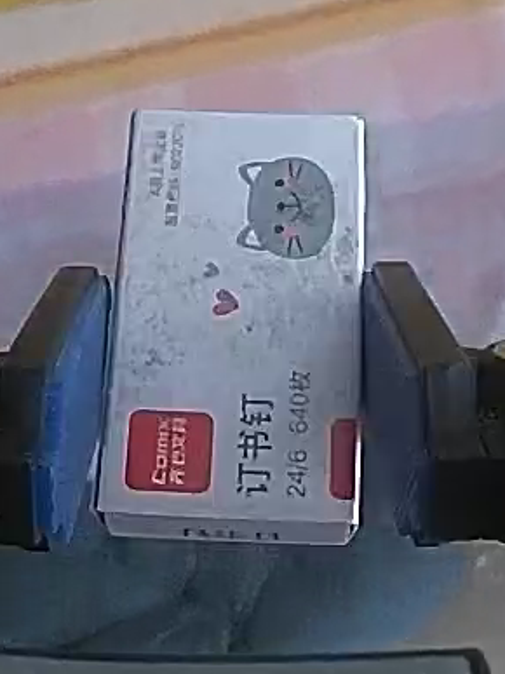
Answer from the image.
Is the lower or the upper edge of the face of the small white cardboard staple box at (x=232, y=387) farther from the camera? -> upper
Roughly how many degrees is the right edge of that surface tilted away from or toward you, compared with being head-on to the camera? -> away by 3 deg
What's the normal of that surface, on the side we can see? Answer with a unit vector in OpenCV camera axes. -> x=0.06, y=-0.41, z=-0.91
